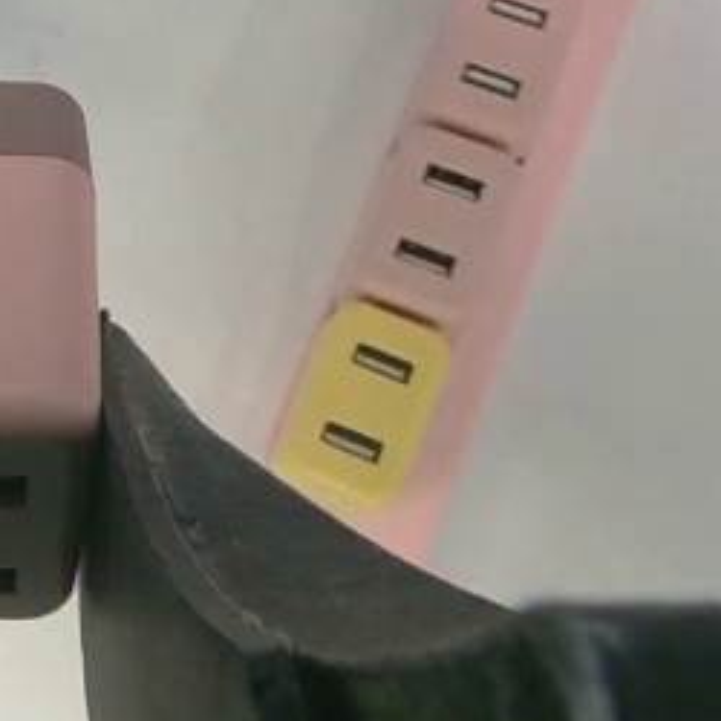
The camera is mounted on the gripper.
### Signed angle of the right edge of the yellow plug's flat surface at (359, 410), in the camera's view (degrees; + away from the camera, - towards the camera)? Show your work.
Normal (right, down, forward): [0.11, -0.15, -0.98]
Result: 6

